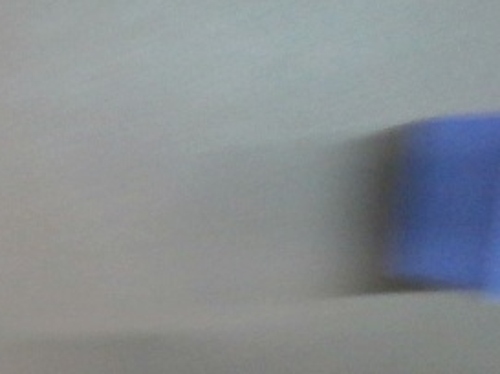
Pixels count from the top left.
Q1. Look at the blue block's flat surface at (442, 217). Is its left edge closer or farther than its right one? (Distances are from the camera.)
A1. Farther

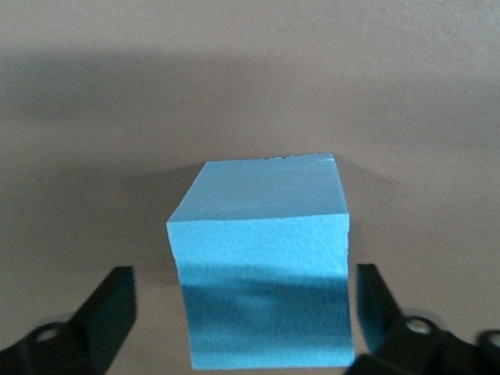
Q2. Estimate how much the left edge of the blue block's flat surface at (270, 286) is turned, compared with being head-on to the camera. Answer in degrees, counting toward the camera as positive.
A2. -5

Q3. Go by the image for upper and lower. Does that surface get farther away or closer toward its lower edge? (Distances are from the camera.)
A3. Farther away

